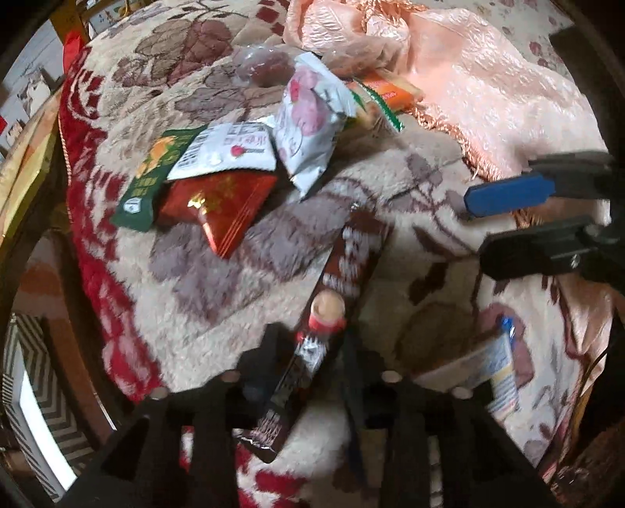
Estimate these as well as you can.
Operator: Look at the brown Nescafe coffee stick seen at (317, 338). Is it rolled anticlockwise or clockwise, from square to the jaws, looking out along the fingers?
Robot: Clockwise.
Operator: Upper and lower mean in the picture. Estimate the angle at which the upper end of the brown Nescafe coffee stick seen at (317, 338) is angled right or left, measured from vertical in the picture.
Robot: Right by 24°.
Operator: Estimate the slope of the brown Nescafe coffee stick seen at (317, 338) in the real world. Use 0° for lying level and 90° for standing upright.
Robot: 2°.
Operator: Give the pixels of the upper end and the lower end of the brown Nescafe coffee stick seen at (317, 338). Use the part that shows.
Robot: (369, 212) and (258, 459)
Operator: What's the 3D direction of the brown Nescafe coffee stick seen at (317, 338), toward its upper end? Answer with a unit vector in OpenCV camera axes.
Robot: x=0.40, y=-0.88, z=0.26
